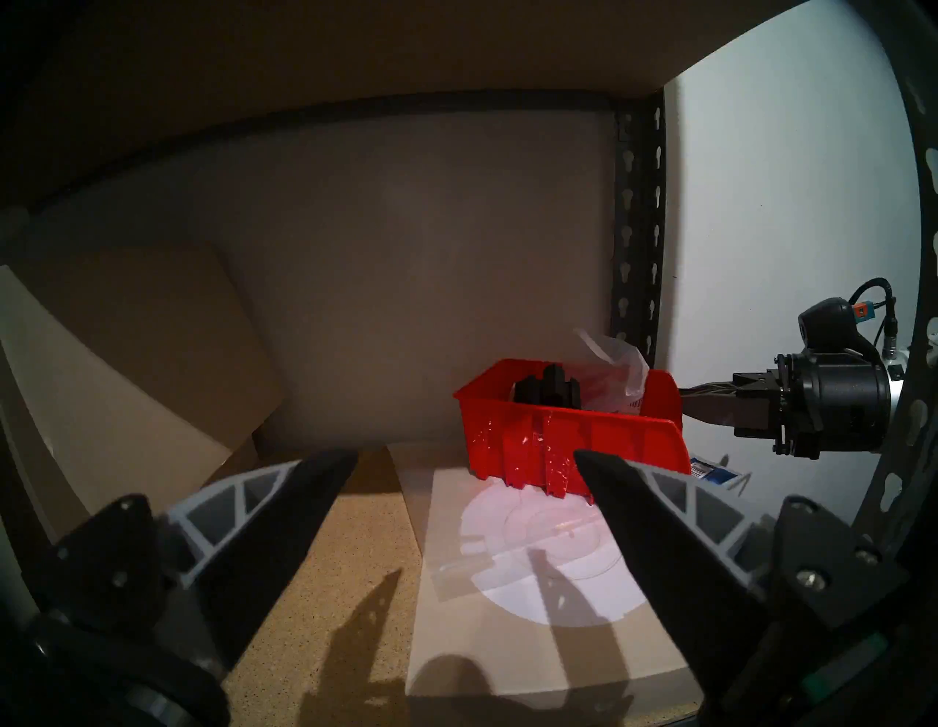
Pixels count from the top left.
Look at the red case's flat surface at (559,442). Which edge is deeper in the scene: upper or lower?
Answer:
The lower edge.
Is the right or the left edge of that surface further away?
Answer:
The left edge.
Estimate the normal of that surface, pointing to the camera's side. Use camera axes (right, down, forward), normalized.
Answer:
[-0.41, 0.42, -0.81]
